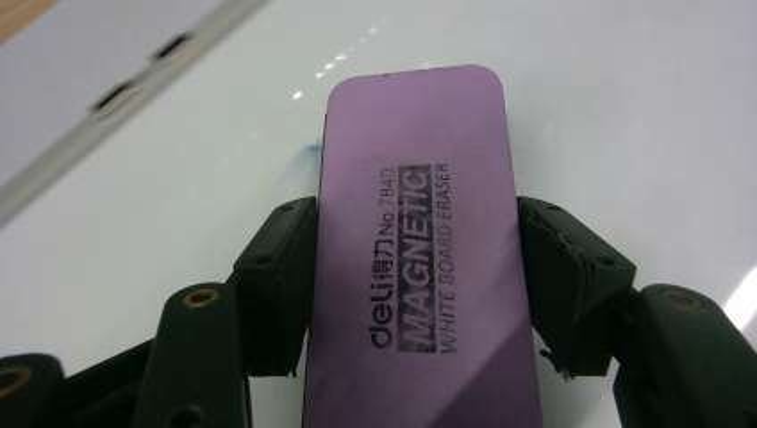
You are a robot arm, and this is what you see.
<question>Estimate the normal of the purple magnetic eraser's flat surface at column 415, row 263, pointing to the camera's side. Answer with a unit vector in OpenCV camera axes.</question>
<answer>[-0.11, -0.34, -0.94]</answer>
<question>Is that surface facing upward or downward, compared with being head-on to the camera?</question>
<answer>Up.</answer>
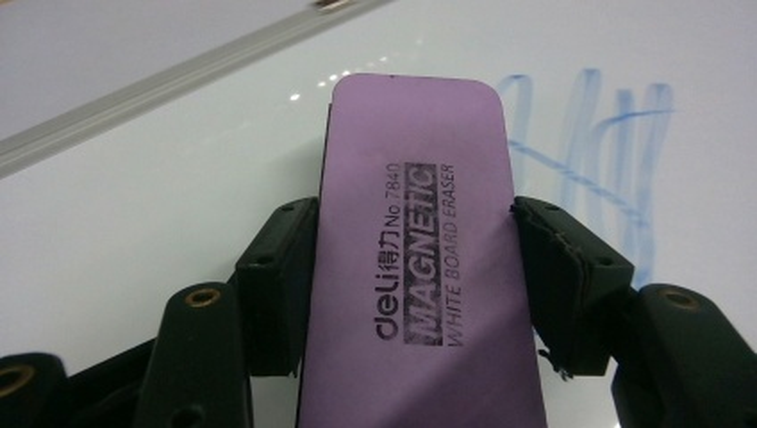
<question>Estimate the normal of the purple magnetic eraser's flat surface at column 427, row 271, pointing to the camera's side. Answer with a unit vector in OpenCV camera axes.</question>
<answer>[0.05, -0.40, -0.92]</answer>
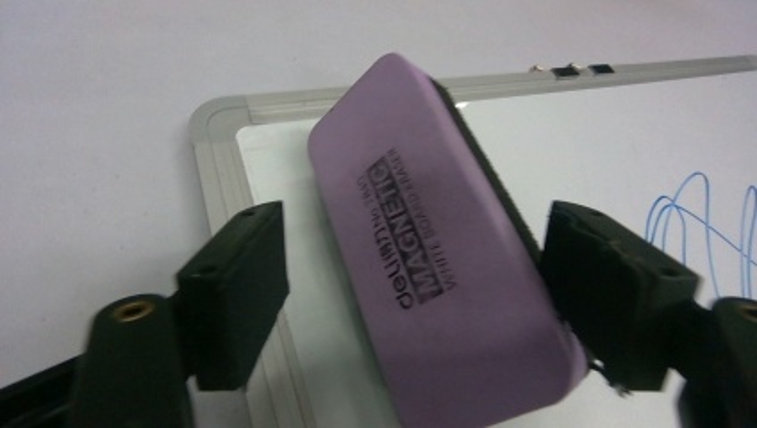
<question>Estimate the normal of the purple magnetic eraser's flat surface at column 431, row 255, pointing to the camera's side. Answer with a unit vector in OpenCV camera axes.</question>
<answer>[-0.54, -0.11, -0.84]</answer>
